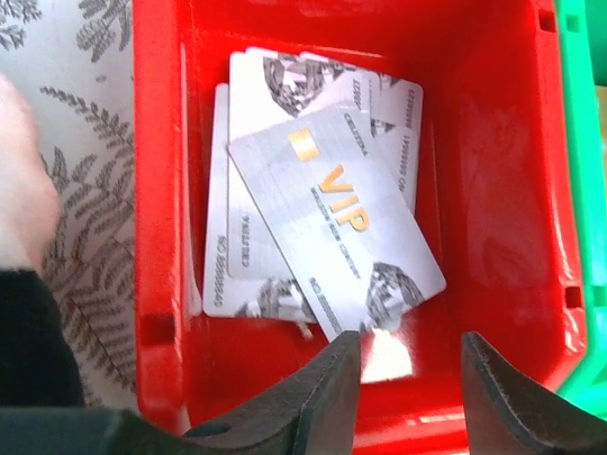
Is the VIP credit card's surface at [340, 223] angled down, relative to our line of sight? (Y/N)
N
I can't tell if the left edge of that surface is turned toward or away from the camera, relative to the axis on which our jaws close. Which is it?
toward the camera
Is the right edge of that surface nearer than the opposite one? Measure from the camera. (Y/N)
N
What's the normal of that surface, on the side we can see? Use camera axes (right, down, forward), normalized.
[0.14, -0.19, -0.97]
